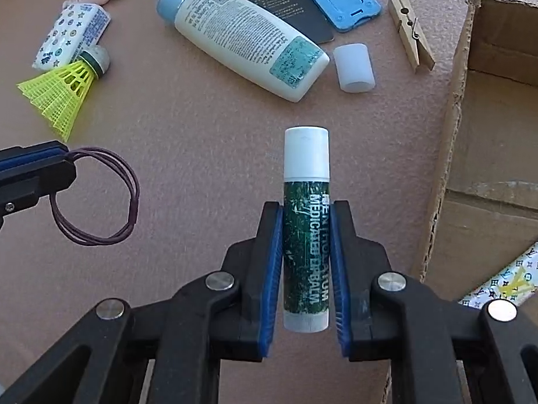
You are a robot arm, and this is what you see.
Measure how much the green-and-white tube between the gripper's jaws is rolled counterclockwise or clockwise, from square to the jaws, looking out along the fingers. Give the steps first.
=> Ends: upper (308, 126); lower (304, 332)
Axis, lower to upper (right, down, forward): (0.03, -1.00, 0.00)
Fingers: (0.09, -0.47, 0.88)
Result: 1° clockwise
